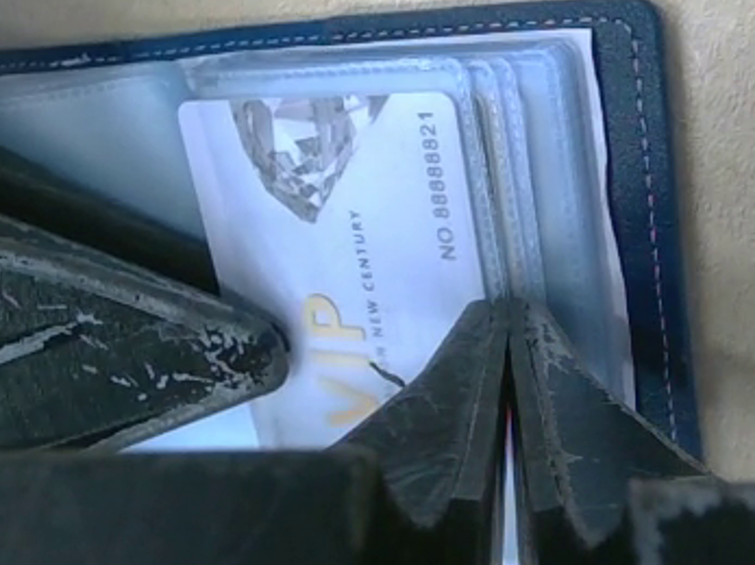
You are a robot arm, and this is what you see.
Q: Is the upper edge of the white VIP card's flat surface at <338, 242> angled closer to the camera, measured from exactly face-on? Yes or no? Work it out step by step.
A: Normal (right, down, forward): x=-0.46, y=0.43, z=-0.77
Result: yes
